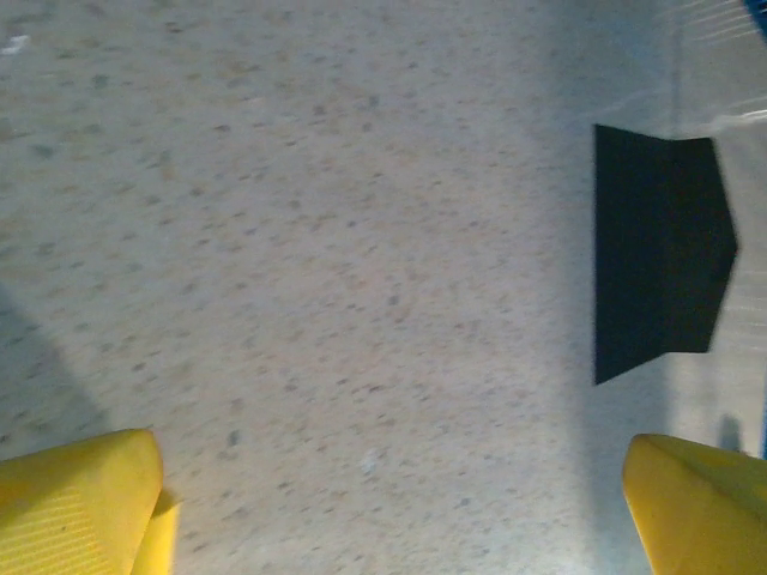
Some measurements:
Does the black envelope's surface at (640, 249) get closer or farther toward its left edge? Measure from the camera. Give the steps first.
Normal (right, down, forward): x=0.60, y=0.05, z=-0.80
Result: Closer
